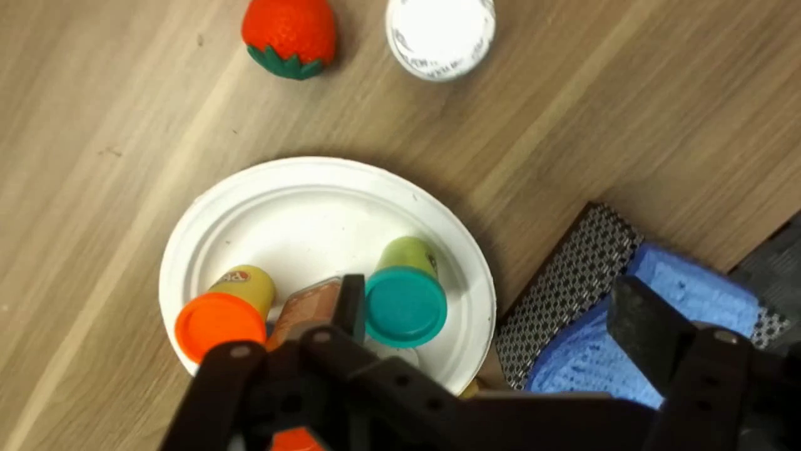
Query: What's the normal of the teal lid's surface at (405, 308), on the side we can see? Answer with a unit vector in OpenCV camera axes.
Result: [-0.07, 0.32, -0.94]
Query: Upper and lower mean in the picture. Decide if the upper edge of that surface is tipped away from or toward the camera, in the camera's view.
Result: Toward the camera.
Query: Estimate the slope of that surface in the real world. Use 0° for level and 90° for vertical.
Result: 5 deg.
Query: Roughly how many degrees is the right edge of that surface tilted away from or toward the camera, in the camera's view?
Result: 4 deg toward the camera.
